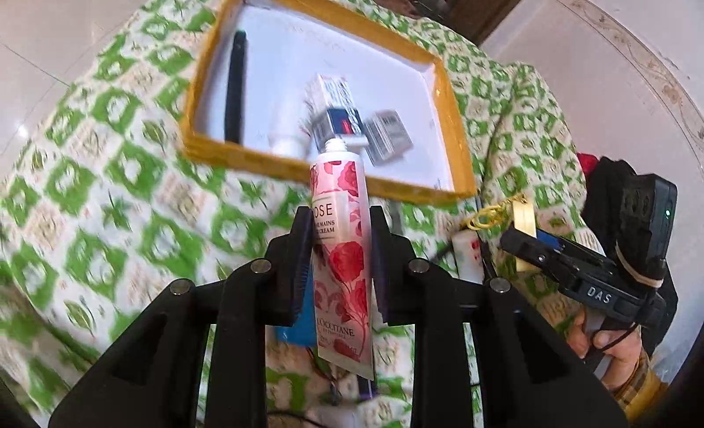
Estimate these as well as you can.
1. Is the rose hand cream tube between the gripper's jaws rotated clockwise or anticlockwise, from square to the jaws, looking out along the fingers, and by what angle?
anticlockwise by 1 deg
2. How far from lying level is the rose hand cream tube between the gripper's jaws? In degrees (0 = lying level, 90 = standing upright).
14 deg
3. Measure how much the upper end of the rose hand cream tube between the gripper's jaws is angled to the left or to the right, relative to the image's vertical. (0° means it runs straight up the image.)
left by 1 deg
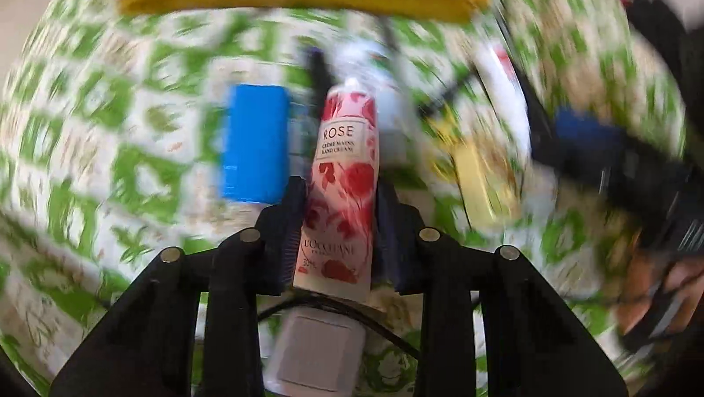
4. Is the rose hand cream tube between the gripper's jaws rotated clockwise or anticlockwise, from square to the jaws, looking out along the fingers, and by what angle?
clockwise by 7 deg
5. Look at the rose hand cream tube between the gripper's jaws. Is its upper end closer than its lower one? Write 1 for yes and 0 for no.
0
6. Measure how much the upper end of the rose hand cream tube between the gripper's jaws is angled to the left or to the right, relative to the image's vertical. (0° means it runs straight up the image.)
right by 5 deg
